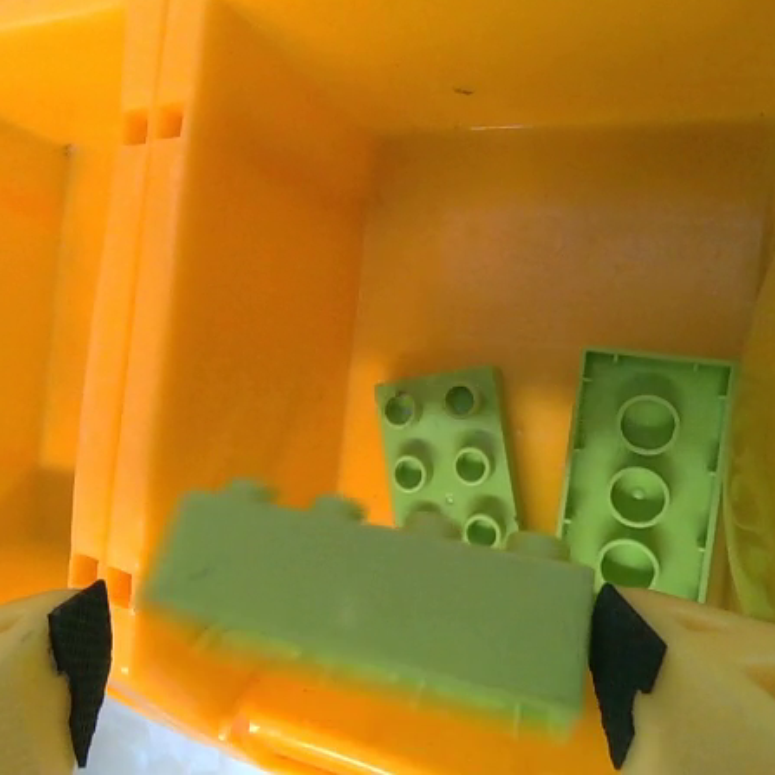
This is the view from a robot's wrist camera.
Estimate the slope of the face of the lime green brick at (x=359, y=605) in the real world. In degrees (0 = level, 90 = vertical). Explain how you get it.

Normal (right, down, forward): x=-0.19, y=-0.48, z=-0.86
Up: x=-0.39, y=-0.01, z=-0.92
Result: 29°

